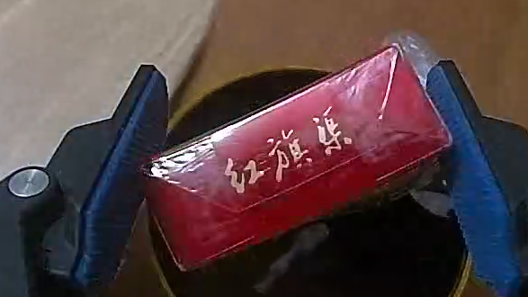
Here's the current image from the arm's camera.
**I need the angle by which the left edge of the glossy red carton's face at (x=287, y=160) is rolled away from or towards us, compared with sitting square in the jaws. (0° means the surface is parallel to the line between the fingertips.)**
0°

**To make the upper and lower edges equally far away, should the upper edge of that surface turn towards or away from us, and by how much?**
turn it towards us by 6°

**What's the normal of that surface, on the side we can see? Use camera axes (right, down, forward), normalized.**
(-0.04, -0.12, -0.99)

